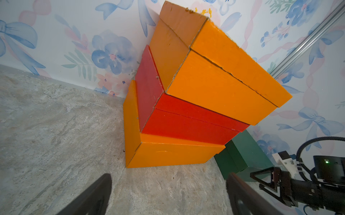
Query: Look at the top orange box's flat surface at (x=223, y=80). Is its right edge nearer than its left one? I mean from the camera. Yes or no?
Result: no
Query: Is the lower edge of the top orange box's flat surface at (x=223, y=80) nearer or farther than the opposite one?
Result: farther
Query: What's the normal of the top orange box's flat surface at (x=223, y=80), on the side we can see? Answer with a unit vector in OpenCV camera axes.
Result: [0.23, 0.70, -0.68]
